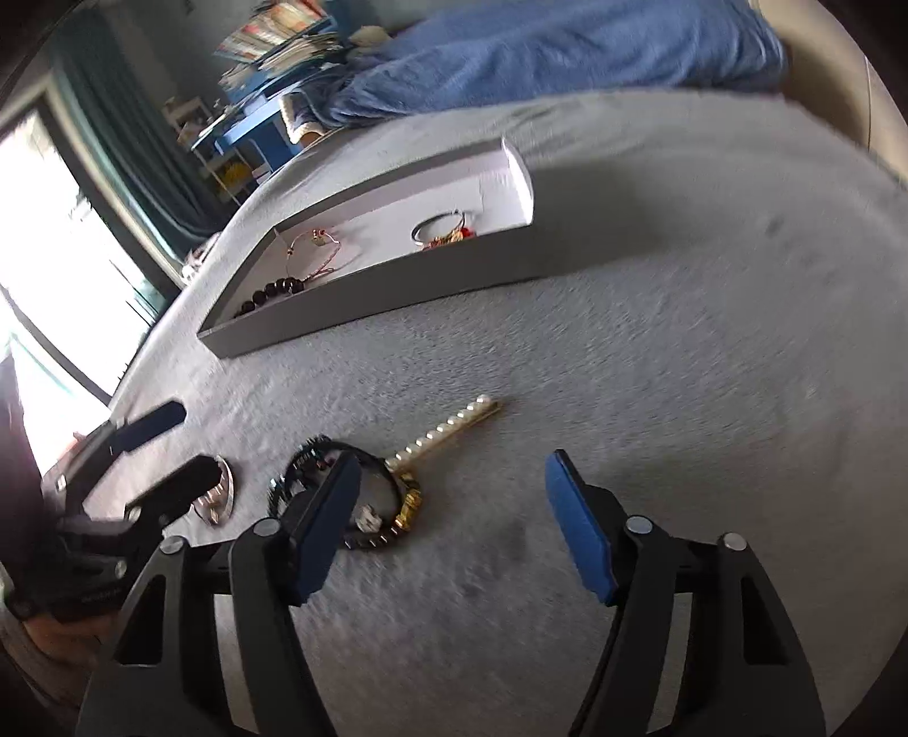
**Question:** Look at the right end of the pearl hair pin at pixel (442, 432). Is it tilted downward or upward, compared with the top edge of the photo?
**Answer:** up

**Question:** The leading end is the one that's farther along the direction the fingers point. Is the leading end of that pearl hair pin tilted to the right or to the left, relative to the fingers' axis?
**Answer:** right

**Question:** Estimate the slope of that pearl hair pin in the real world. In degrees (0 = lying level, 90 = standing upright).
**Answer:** 3°

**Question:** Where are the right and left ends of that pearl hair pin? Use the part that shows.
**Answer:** (496, 396) and (387, 467)

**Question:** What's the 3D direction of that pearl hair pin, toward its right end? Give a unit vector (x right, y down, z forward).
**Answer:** [0.83, -0.53, 0.14]

